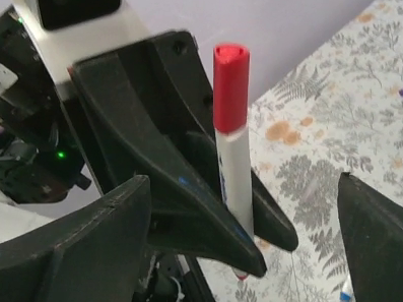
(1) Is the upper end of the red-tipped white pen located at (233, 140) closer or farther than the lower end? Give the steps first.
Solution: Ends: upper (225, 44); lower (240, 237)
Axis, lower to upper (right, down, forward): [-0.11, -0.78, -0.62]
Result: Closer.
